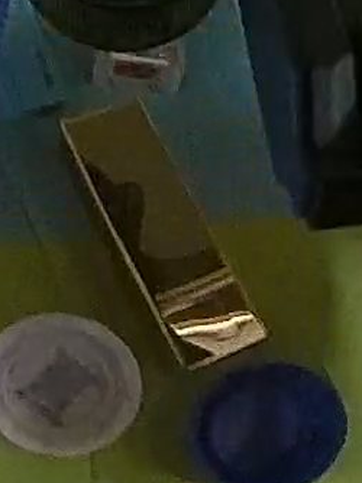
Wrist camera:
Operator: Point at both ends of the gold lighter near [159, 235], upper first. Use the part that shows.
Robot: [96, 105] and [226, 361]
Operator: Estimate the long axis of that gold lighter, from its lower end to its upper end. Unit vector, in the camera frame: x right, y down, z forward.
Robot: [-0.43, -0.89, 0.15]
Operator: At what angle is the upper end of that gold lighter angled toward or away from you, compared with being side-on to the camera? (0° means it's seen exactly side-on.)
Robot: 10 deg away
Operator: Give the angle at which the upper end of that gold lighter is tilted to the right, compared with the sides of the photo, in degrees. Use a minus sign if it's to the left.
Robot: -27
